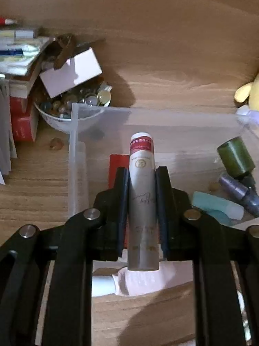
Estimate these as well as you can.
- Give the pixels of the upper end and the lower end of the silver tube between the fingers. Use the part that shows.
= (141, 132) and (144, 271)
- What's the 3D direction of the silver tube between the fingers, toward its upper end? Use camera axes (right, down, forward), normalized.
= x=0.02, y=-0.80, z=0.60
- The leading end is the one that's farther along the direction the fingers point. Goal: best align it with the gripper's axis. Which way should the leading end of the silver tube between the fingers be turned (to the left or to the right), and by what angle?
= Turn it right by 1°.
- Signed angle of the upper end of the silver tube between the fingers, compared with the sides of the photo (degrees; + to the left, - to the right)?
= 1
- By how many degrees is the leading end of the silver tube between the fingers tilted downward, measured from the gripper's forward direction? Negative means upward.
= -24
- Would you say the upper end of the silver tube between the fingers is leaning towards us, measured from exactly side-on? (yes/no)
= No.
